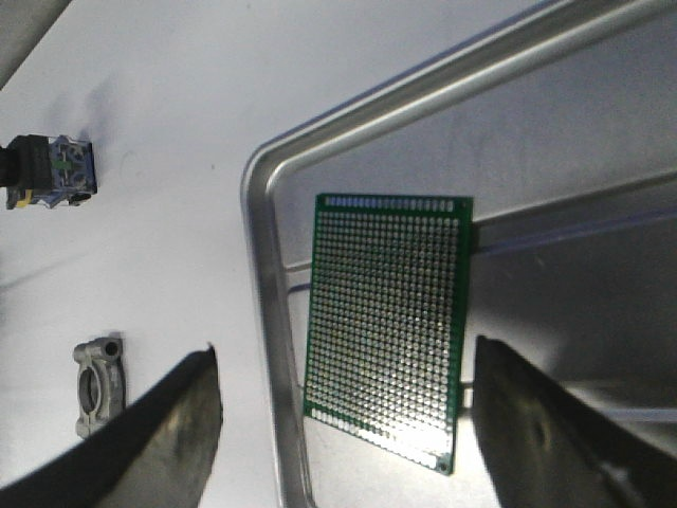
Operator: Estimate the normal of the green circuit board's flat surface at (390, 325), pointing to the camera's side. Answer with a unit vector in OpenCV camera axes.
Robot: x=-0.66, y=0.02, z=-0.75
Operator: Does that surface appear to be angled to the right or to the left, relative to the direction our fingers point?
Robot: Left
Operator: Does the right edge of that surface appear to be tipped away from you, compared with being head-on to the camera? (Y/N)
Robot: N
